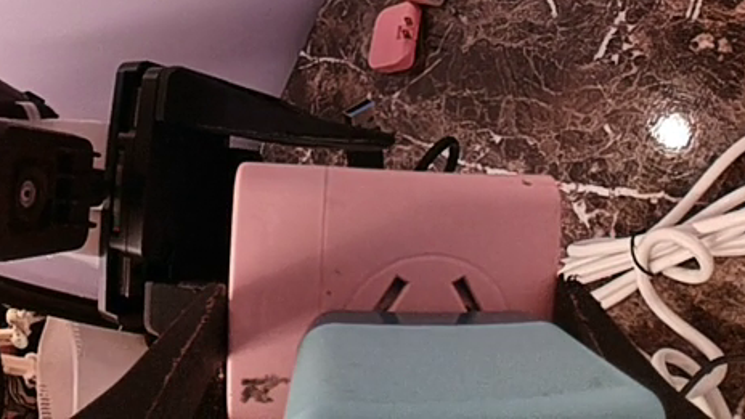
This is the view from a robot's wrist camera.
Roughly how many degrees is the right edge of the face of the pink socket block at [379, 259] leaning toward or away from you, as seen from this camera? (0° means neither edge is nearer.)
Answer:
away from me by 8°
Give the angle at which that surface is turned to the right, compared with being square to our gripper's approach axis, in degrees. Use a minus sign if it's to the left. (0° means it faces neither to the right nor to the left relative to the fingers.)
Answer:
12
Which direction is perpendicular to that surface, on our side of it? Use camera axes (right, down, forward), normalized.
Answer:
[0.12, 0.04, -0.99]
